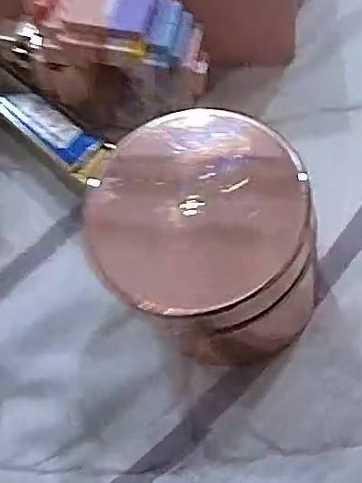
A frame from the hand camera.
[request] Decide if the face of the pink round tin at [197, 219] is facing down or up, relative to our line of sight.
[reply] Up.
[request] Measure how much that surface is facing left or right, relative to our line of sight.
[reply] Left by 11°.
